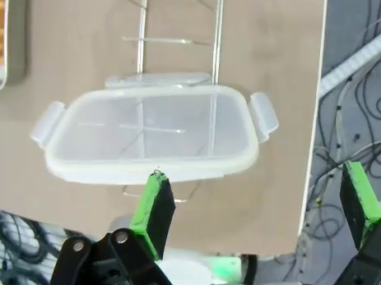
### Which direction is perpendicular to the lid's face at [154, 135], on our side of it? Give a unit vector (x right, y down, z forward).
[-0.05, -0.83, -0.55]

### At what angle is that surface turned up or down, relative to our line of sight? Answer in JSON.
{"direction": "up", "degrees": 58}

